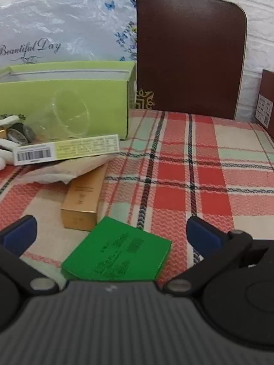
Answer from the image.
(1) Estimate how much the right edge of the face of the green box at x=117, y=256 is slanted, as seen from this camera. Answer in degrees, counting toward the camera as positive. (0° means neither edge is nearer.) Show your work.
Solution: Normal (right, down, forward): x=0.06, y=-0.80, z=-0.60
Result: -1
